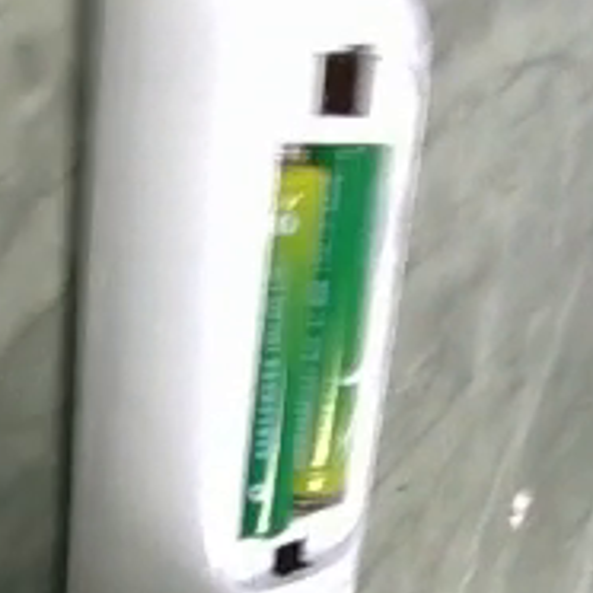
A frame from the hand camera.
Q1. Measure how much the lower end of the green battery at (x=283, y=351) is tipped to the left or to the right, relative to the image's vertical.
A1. left by 7°

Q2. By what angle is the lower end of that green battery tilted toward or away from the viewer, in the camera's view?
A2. away by 11°

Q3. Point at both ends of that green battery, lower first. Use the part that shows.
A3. (x=261, y=538) and (x=306, y=156)

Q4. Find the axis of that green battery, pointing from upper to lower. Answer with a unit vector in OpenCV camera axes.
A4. [-0.12, 0.98, 0.14]

